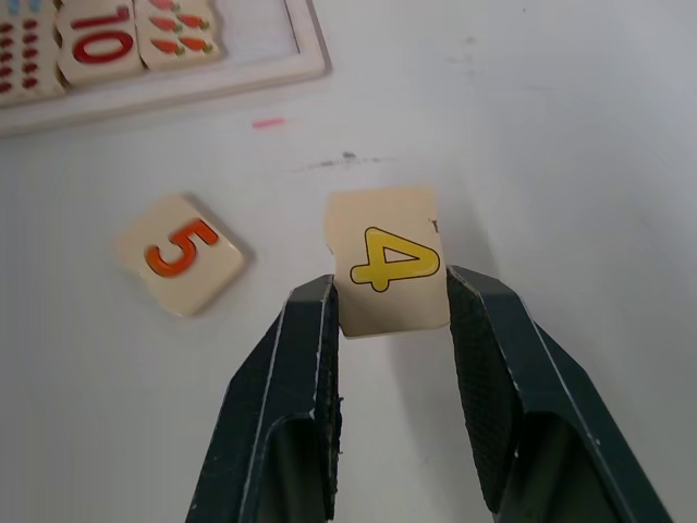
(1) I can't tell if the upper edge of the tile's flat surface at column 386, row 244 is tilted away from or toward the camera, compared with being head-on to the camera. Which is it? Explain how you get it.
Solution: Normal (right, down, forward): (0.01, -0.34, -0.94)
Result: Away.
